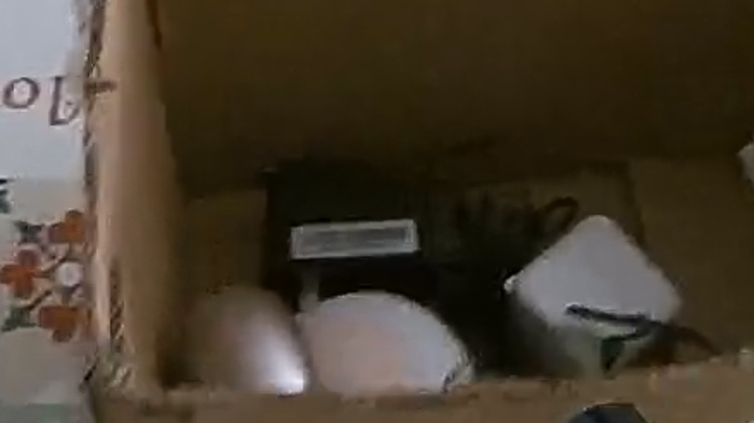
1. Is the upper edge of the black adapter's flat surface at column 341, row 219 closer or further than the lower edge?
further
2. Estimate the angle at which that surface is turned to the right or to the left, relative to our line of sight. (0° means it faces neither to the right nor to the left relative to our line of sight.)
to the left by 4 deg
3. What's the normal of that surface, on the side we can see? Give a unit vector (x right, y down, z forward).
x=-0.03, y=-0.68, z=-0.73
